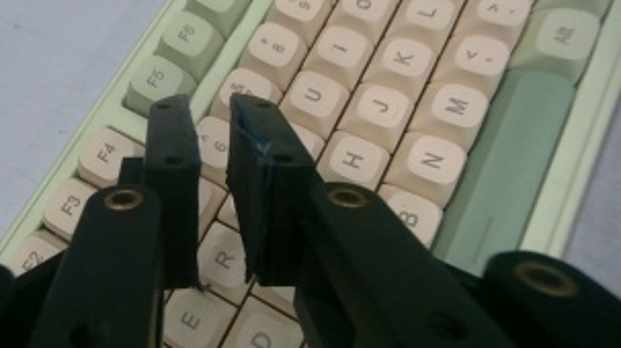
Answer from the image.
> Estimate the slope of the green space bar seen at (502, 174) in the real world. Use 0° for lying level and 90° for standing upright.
0 degrees.
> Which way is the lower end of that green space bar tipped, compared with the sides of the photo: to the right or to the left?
Left.
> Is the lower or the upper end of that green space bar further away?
Upper.
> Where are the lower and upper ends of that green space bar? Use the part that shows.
(461, 268) and (546, 72)
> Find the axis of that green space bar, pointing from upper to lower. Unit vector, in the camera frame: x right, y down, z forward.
(-0.45, 0.83, -0.34)
